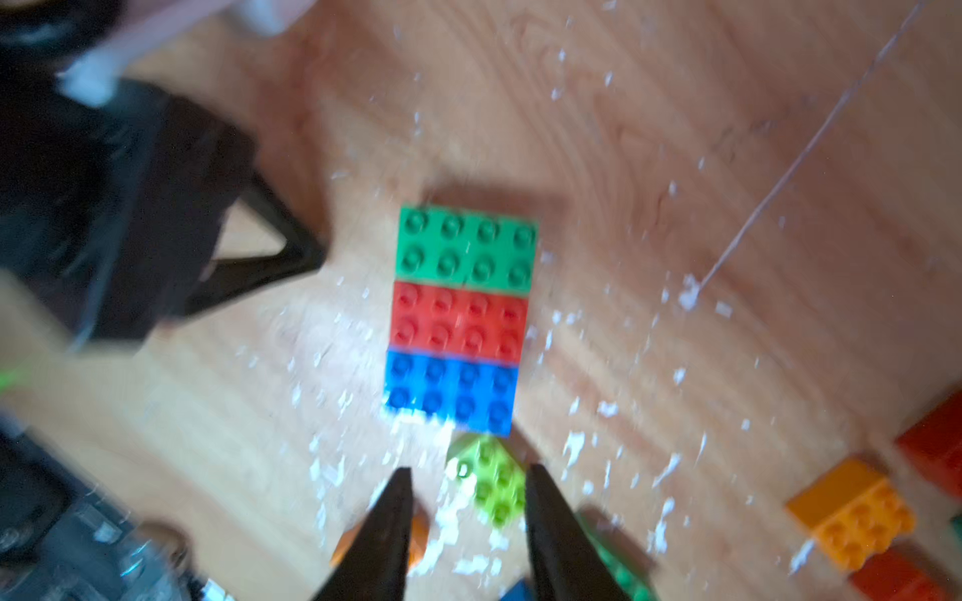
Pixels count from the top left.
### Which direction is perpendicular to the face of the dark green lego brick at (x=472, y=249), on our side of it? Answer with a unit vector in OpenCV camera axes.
(-0.02, 0.16, -0.99)

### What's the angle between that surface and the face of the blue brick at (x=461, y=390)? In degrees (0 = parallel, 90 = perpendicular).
5 degrees

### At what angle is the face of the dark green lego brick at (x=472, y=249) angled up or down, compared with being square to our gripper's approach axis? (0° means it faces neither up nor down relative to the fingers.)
up by 18 degrees

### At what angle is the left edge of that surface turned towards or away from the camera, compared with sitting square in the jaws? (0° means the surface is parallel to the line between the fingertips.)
away from the camera by 2 degrees

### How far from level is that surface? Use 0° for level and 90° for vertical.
1 degree

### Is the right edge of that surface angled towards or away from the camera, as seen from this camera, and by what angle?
towards the camera by 2 degrees

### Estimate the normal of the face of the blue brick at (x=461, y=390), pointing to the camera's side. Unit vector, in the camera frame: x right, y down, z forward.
(0.03, 0.10, -0.99)

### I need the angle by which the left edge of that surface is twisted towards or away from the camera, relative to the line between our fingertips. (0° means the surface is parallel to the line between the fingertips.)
towards the camera by 1 degree

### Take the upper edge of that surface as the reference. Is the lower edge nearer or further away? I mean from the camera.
further away

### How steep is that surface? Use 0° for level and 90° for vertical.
4 degrees

